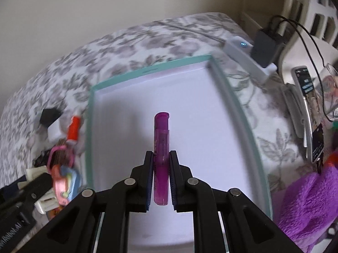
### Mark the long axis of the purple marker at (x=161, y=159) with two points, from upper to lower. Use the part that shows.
(x=161, y=112) and (x=161, y=205)

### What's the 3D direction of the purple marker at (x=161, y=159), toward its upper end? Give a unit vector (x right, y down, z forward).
[-0.02, -0.99, 0.17]

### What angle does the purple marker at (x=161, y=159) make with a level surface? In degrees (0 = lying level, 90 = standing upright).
12°

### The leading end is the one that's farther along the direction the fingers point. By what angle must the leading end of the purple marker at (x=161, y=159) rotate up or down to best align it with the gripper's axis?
Turn it down by 62°

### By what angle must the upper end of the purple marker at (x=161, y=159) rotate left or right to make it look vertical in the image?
0°

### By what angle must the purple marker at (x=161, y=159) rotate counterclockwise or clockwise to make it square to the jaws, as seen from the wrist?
Turn it clockwise by 1°

